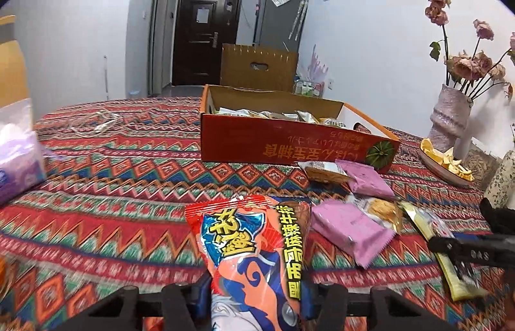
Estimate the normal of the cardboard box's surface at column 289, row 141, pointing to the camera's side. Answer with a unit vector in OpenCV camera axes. [0.16, 0.53, -0.83]
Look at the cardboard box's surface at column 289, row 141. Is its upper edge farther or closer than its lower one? Closer.
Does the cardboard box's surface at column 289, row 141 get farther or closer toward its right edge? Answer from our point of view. Farther.
